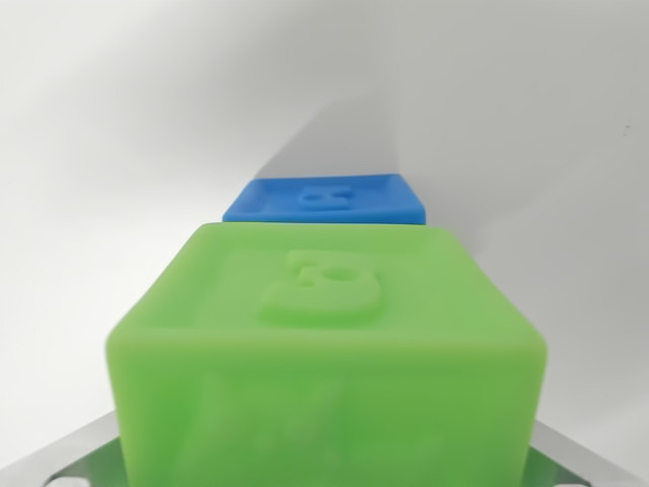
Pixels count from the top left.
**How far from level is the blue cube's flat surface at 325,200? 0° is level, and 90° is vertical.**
87°

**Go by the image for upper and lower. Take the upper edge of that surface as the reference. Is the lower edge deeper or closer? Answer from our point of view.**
Closer

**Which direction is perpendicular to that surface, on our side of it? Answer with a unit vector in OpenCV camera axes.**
(-0.03, -0.94, -0.34)

